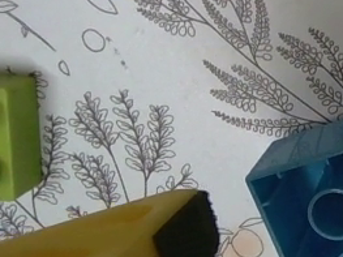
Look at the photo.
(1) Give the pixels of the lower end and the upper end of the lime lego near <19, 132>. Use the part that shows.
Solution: <23, 198> and <14, 68>
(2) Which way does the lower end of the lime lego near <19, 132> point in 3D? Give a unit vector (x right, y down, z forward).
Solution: [0.06, 0.93, 0.36]
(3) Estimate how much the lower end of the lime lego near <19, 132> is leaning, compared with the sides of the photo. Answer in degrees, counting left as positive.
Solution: -4
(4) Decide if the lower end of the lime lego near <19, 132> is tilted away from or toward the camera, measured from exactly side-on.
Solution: Away
